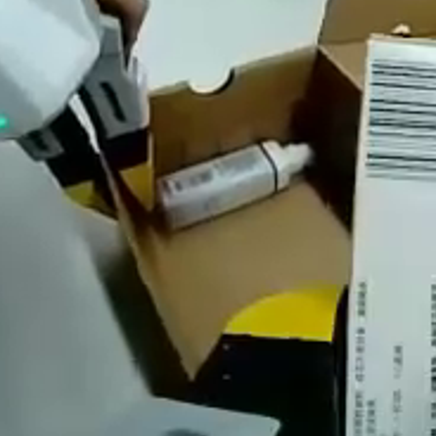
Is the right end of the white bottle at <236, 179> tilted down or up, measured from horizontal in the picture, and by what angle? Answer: up by 21°
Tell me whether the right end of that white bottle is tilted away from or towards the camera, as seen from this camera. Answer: away
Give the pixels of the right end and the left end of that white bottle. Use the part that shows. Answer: <311, 150> and <161, 208>
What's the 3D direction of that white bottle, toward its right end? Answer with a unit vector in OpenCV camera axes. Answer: (0.90, -0.38, 0.19)
